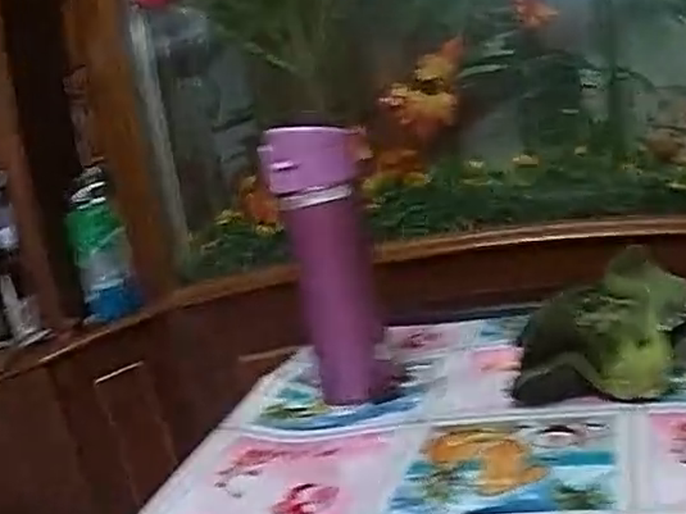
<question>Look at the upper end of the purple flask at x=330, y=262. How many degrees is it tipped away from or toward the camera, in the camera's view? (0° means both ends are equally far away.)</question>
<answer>9° toward the camera.</answer>
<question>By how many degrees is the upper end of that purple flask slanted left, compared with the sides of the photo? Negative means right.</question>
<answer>11</answer>
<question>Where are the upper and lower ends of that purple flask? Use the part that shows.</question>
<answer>x=303, y=120 and x=360, y=405</answer>
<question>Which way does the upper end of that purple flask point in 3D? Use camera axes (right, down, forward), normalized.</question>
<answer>[-0.21, -0.97, -0.15]</answer>
